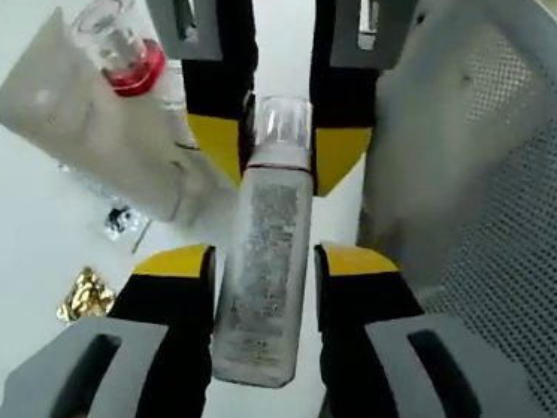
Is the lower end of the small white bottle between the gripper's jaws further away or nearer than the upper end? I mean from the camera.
nearer
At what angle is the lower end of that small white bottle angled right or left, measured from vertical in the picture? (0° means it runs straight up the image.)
left by 8 degrees
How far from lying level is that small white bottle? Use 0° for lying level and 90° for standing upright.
7 degrees
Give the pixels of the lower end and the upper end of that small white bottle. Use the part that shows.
(247, 384) and (287, 97)
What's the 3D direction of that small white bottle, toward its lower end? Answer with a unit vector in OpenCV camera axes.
[-0.11, 0.90, -0.42]
